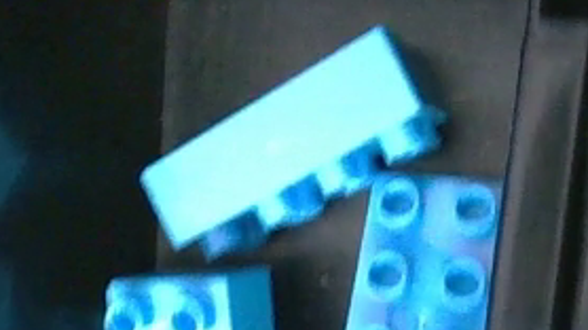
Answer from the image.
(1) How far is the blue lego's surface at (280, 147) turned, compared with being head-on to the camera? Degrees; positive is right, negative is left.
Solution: -22
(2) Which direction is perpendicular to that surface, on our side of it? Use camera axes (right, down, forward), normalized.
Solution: [-0.36, -0.04, -0.93]
